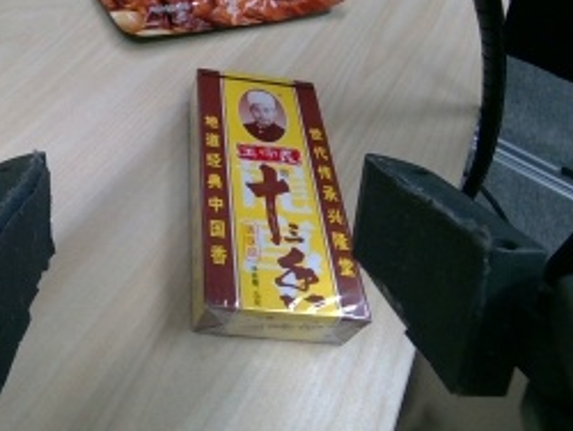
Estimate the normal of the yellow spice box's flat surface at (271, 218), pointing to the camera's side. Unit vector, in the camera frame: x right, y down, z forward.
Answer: [0.33, -0.54, -0.77]
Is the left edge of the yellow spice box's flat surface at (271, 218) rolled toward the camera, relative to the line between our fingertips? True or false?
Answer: True
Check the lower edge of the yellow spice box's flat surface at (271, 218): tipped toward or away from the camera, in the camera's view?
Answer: Toward
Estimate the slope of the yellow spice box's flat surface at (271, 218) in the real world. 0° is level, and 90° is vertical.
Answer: 1°
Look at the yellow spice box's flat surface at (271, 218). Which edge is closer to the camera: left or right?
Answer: Left
